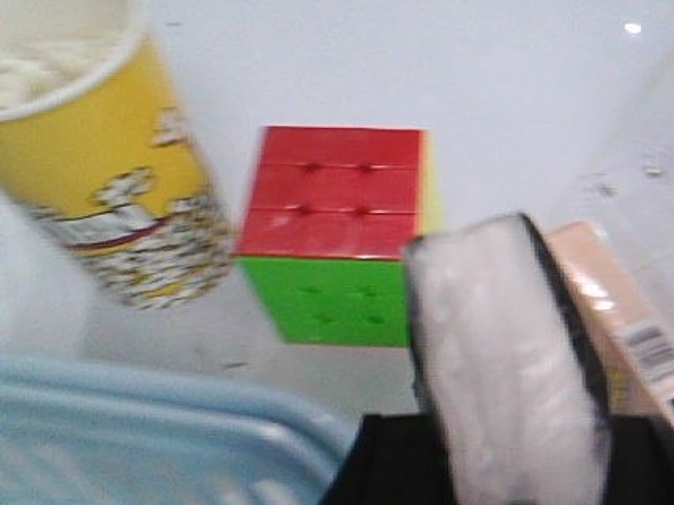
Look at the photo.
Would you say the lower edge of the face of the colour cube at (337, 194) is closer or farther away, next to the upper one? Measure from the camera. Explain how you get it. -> Normal (right, down, forward): x=-0.17, y=-0.56, z=-0.81
Result: Closer
